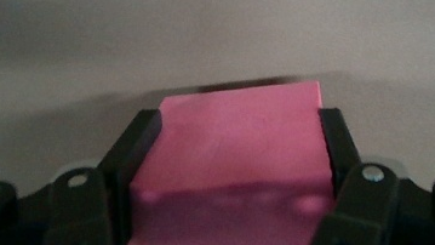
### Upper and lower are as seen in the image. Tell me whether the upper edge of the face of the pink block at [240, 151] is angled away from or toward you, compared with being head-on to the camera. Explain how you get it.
Normal (right, down, forward): (-0.15, -0.86, -0.48)
Result: Away.

